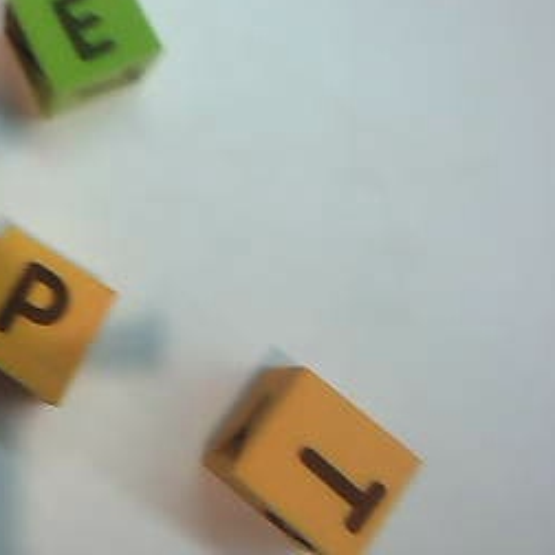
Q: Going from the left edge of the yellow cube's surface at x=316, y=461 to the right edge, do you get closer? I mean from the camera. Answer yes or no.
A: no
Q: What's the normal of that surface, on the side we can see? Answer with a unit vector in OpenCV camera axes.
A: x=0.29, y=-0.08, z=-0.95
